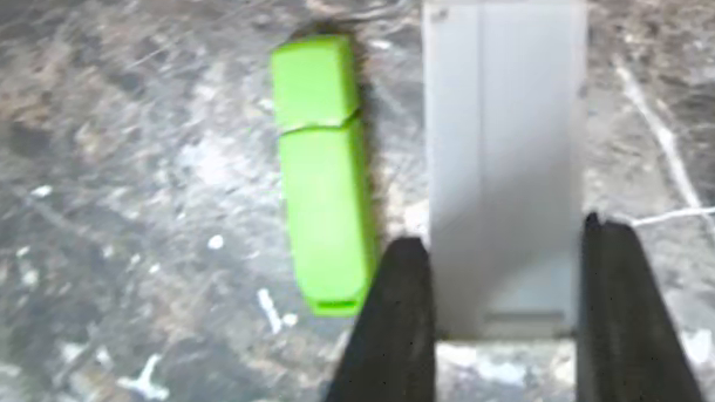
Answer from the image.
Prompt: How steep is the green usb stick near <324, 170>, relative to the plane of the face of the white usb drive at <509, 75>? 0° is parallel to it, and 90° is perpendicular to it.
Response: 11°.

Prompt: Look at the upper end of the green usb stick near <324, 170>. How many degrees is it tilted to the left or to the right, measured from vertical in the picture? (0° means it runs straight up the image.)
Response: 6° to the left.

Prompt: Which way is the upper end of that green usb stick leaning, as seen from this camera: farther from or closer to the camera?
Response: Closer to the camera.

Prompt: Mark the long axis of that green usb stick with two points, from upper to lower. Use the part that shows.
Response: <310, 36> and <339, 318>

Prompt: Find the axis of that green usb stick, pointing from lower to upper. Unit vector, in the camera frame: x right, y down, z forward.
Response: [-0.15, -0.93, -0.35]

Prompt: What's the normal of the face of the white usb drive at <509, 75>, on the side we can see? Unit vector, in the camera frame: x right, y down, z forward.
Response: [-0.12, 0.53, -0.84]

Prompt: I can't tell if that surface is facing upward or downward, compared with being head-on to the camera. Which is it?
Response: Downward.

